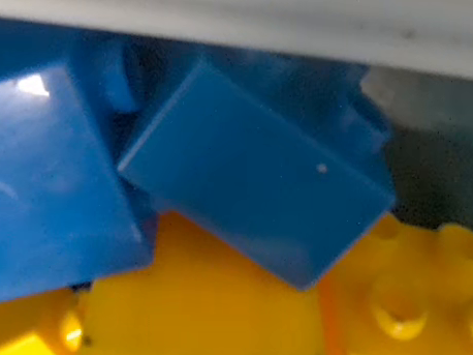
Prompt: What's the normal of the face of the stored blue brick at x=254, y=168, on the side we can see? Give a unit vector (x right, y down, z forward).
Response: [0.03, 0.56, -0.83]

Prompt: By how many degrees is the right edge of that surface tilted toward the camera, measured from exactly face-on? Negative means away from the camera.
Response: -4

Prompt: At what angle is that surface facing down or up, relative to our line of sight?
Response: Down by 33°

